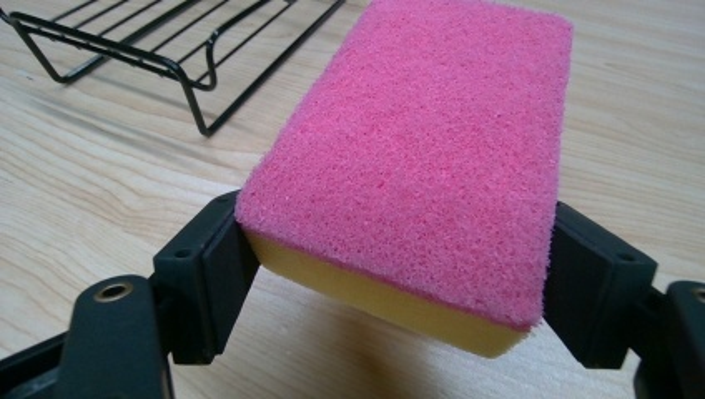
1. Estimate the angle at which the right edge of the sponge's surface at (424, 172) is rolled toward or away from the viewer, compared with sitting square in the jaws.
Toward the viewer by 2°.
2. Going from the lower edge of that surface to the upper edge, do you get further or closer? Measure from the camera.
Further.
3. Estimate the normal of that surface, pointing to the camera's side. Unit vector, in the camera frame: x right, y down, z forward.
[-0.03, -0.51, -0.86]
